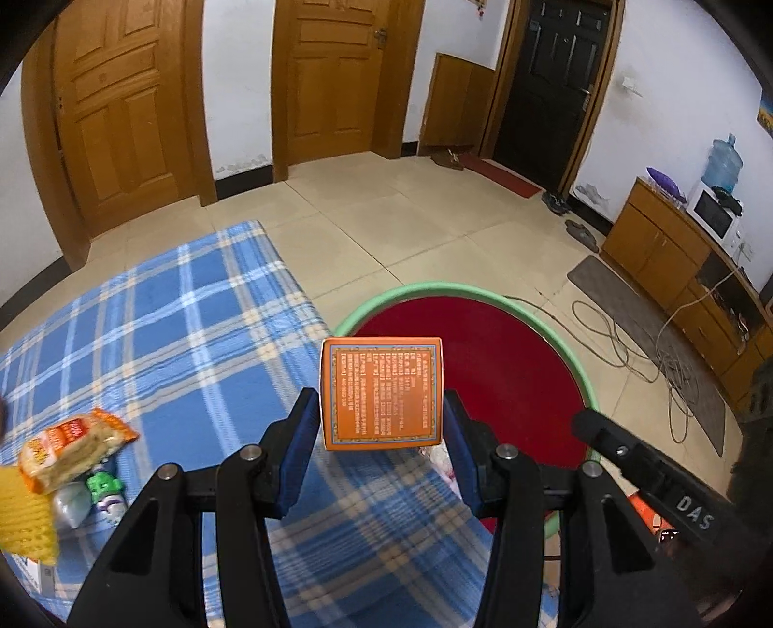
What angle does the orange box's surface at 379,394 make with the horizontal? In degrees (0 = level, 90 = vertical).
31°

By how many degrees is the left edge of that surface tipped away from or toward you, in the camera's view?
Toward me by 8°

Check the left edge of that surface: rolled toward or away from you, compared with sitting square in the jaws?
Toward me

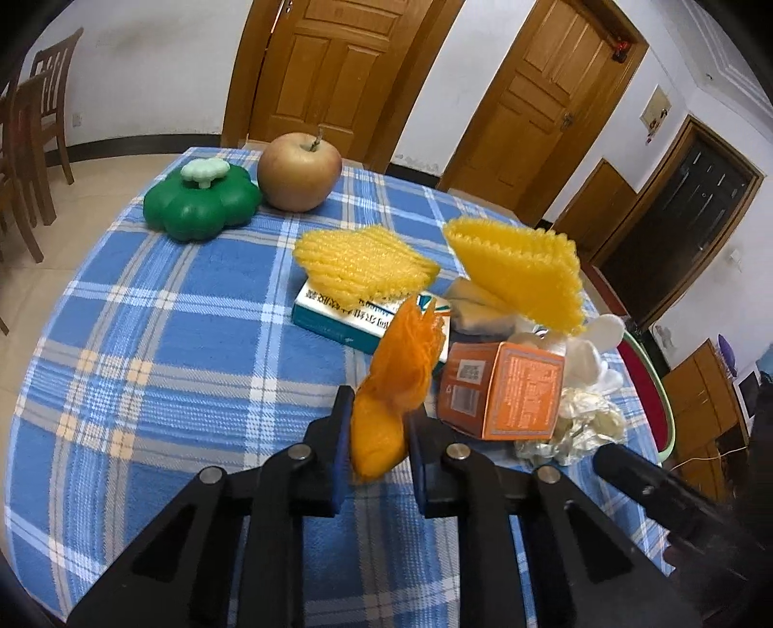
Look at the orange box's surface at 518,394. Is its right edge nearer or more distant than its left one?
More distant

